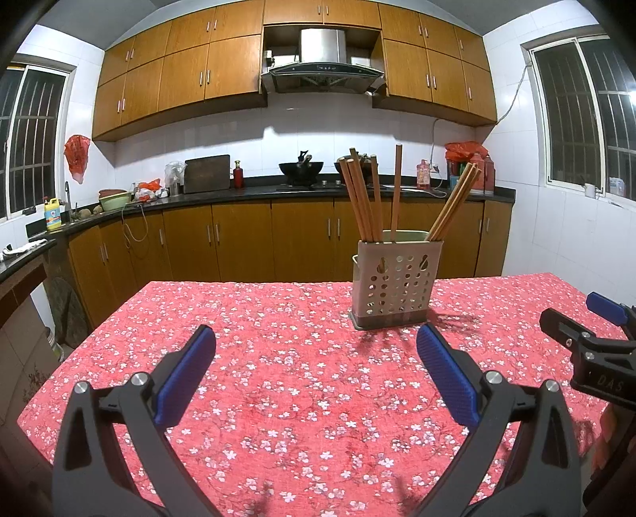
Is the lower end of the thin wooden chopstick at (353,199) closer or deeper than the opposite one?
deeper
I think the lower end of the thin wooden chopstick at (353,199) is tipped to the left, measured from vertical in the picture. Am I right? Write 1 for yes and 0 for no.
0
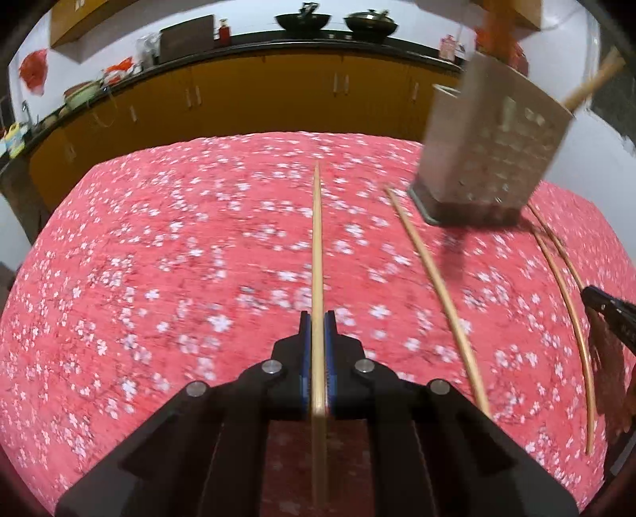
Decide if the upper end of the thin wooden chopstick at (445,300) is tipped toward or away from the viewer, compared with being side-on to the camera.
away
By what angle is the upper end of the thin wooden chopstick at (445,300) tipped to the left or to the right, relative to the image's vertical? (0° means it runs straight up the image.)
23 deg left
